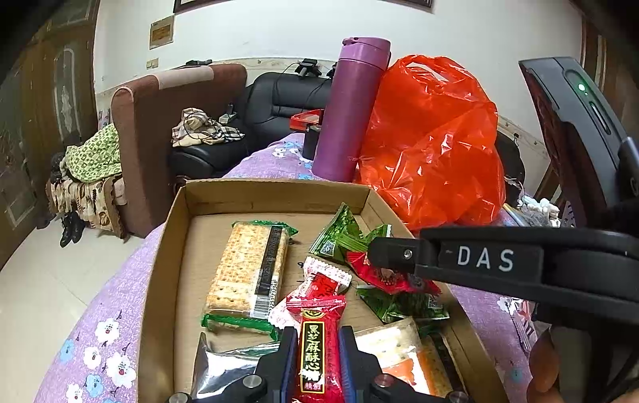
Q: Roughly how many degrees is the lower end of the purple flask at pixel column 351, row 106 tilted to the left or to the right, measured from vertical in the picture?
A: Left by 17°.
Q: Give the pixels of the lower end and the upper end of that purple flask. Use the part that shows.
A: column 330, row 180 and column 373, row 36
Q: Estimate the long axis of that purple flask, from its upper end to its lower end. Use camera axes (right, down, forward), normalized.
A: x=-0.24, y=0.89, z=0.38
